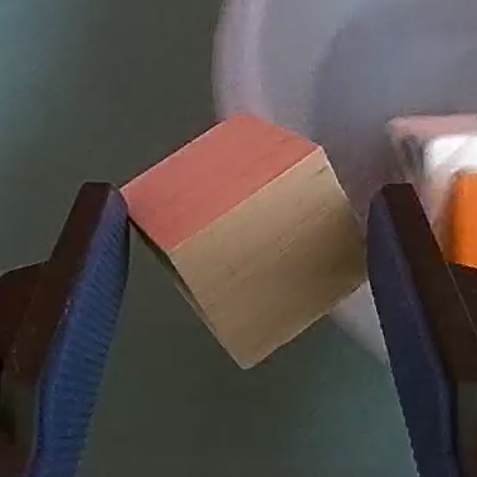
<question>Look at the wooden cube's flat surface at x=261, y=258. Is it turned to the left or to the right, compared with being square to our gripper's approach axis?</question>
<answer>Right</answer>
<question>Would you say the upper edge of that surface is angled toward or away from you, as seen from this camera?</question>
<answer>Toward</answer>
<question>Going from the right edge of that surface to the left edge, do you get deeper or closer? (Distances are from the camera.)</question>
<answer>Closer</answer>
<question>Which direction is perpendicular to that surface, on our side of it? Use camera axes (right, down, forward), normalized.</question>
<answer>x=0.37, y=0.44, z=-0.82</answer>
